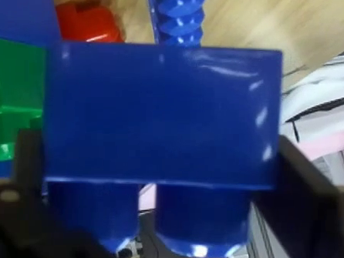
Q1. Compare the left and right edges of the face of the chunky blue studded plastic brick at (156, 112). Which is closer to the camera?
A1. Left

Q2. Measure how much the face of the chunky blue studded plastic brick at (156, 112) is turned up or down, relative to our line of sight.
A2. 2° up

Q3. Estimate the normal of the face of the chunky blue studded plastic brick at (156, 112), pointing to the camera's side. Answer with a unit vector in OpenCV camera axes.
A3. x=0.21, y=-0.01, z=-0.98

